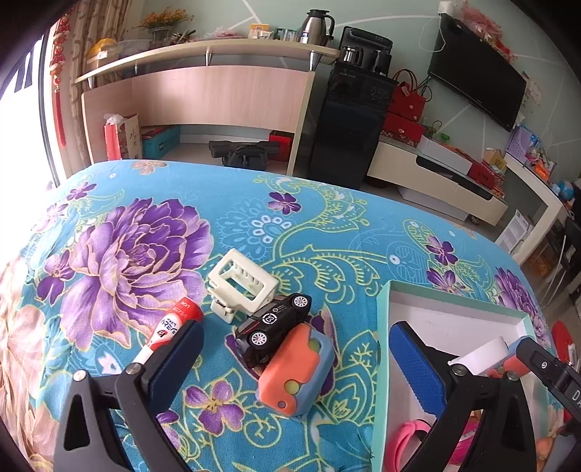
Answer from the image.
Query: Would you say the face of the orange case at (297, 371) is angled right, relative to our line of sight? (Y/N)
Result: Y
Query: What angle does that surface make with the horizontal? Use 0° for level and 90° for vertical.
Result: 4 degrees
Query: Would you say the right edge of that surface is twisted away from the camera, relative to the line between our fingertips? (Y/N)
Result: Y
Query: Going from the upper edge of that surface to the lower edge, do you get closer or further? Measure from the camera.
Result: closer
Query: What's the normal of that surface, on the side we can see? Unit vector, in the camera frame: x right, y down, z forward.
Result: x=0.22, y=-0.73, z=-0.65
